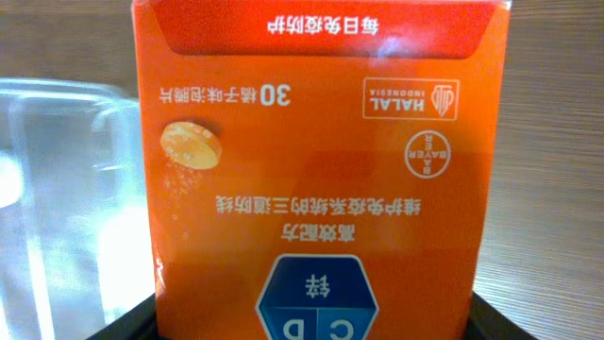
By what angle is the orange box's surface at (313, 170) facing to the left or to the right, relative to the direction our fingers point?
0°.
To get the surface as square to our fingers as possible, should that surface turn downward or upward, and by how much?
Turn it 18° downward.
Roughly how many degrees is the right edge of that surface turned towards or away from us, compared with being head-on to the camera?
3° away from us.
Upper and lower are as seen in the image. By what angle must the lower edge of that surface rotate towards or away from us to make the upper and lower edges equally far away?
Turn it 7° towards us.
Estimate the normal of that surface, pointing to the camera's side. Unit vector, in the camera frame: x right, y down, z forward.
x=0.01, y=0.11, z=-0.99
